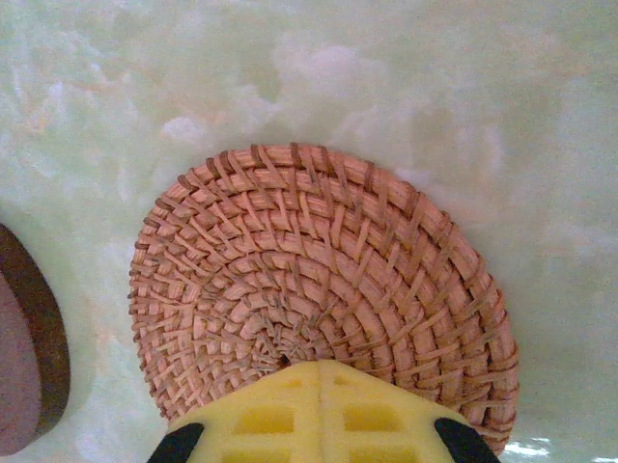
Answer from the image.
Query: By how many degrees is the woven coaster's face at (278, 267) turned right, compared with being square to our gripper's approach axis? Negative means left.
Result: -22
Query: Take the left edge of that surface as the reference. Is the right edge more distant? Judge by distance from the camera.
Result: No
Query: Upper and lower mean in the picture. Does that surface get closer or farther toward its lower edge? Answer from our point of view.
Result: Farther
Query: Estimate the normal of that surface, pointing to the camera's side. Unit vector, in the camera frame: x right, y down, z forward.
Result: x=-0.37, y=0.19, z=-0.91
